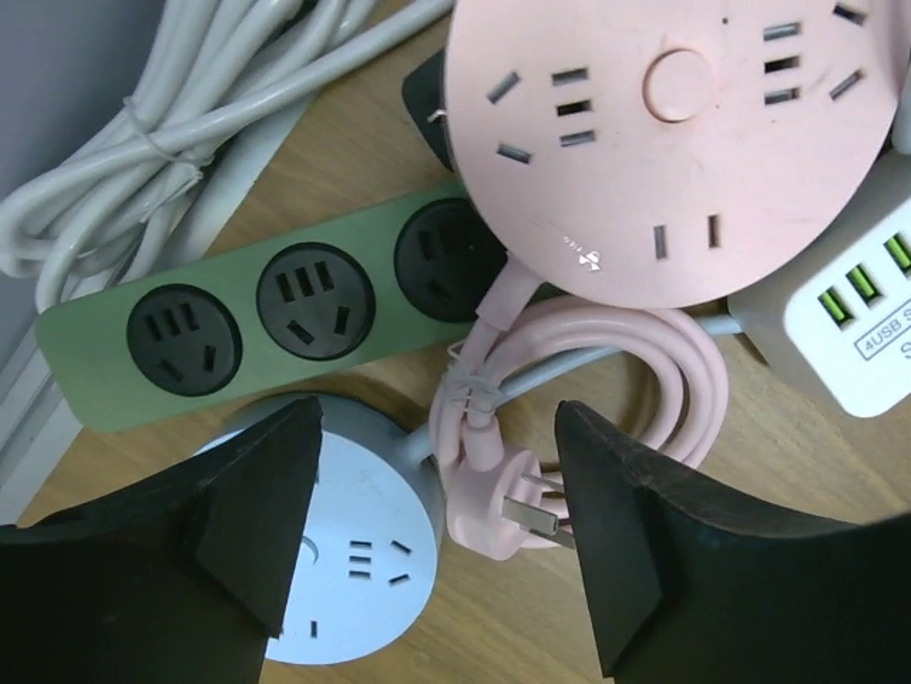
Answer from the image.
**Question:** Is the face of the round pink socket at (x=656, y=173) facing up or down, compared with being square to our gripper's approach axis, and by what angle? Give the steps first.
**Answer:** Normal (right, down, forward): (-0.03, 0.35, -0.94)
Fingers: (0.00, -0.77, 0.64)
Result: 30° up

